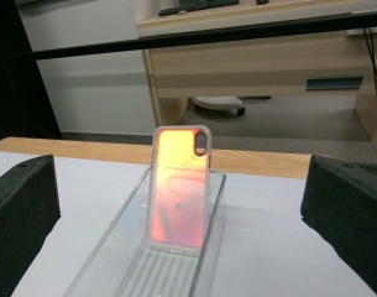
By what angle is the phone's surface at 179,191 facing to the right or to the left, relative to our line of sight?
To the left by 13 deg.
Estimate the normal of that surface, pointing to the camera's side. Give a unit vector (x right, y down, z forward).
(-0.19, -0.19, -0.96)
